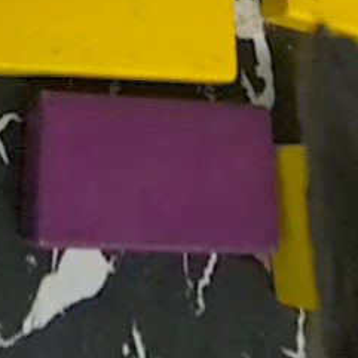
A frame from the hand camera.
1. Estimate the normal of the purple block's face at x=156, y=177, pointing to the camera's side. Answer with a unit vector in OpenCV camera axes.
[0.36, 0.00, -0.93]
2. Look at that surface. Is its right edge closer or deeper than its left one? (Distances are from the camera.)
deeper
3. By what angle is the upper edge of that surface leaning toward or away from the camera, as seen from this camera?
0 deg
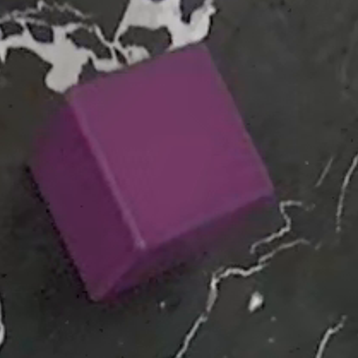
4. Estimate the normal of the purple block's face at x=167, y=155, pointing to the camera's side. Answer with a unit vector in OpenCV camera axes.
[0.34, -0.38, -0.86]
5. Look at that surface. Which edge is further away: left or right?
right
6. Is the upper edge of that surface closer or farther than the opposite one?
farther
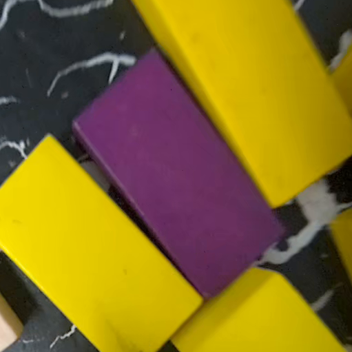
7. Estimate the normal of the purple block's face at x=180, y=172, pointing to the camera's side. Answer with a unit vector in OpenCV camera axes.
[0.16, -0.06, -0.98]
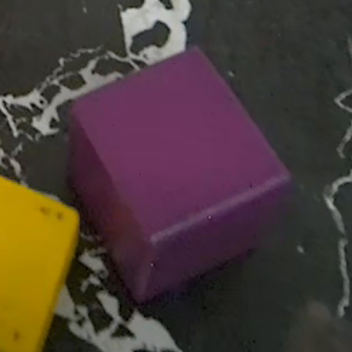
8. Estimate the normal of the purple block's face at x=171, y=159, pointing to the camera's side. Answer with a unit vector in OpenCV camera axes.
[0.09, -0.42, -0.90]
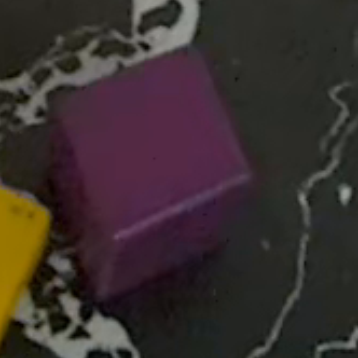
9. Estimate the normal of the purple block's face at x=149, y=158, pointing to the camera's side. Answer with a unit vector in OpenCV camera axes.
[0.06, -0.40, -0.91]
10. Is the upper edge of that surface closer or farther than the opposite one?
farther
